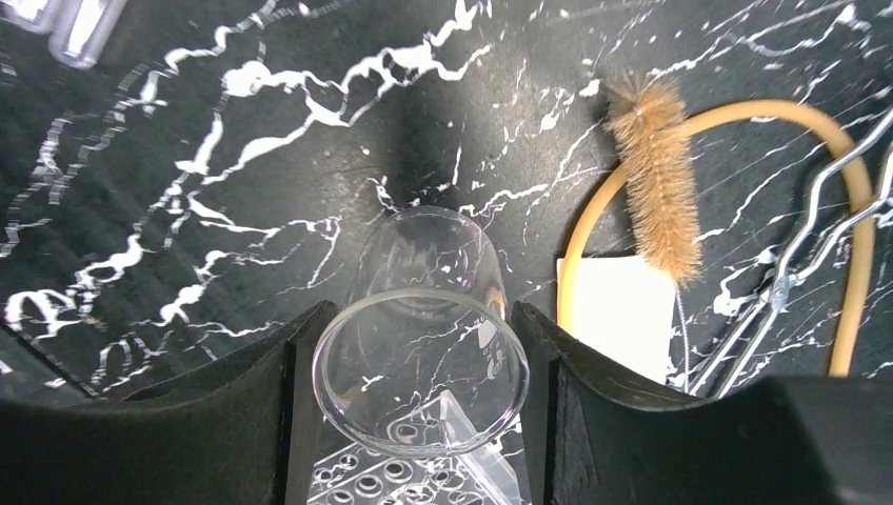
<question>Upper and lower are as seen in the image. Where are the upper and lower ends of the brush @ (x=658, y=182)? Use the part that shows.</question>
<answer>(x=639, y=73) and (x=676, y=287)</answer>
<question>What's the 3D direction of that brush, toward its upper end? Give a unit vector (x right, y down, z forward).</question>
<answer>(-0.33, -0.87, -0.37)</answer>
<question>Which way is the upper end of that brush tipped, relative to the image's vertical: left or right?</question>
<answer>left</answer>
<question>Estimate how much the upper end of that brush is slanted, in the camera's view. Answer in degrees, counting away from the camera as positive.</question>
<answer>-21</answer>
